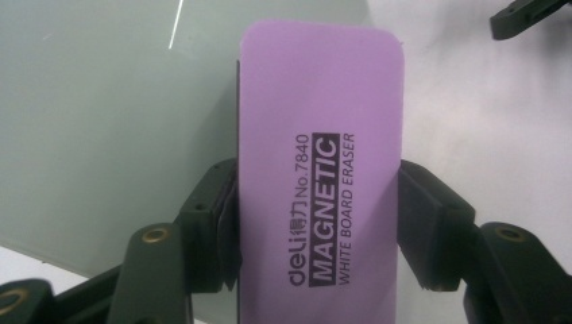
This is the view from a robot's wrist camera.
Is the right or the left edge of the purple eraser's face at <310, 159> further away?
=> right
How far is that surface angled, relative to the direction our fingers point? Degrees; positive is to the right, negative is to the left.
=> 8
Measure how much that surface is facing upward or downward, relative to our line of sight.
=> 1 deg up
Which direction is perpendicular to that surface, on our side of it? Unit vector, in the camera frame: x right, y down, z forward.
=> (0.13, -0.01, -0.99)
